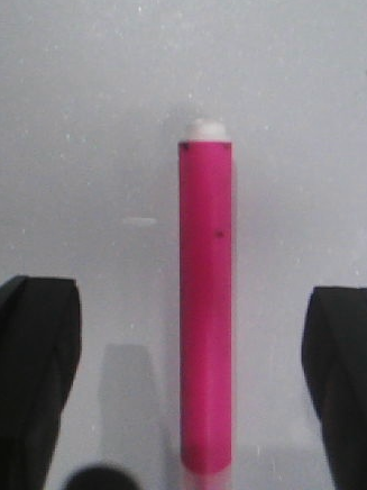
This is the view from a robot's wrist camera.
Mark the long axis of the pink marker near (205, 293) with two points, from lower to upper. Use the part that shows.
(205, 489) and (206, 120)
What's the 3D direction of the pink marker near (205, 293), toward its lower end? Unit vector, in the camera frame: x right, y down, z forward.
x=0.00, y=0.99, z=0.14
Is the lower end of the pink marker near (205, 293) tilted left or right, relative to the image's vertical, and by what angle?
0°
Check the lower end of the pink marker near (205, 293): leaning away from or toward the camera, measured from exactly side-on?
away
